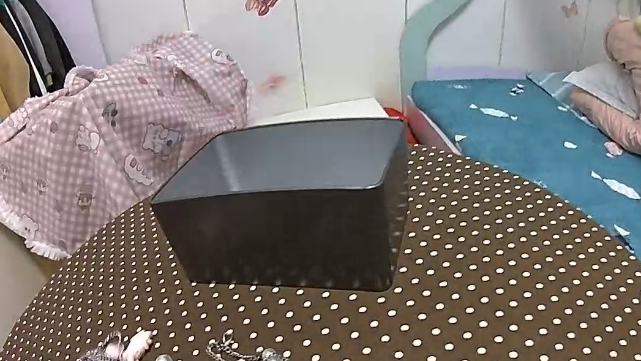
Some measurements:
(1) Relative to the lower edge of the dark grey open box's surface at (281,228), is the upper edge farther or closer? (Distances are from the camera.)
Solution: closer
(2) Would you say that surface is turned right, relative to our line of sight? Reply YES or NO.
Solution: NO
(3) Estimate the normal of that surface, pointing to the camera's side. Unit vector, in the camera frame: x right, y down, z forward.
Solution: x=-0.28, y=0.50, z=-0.82
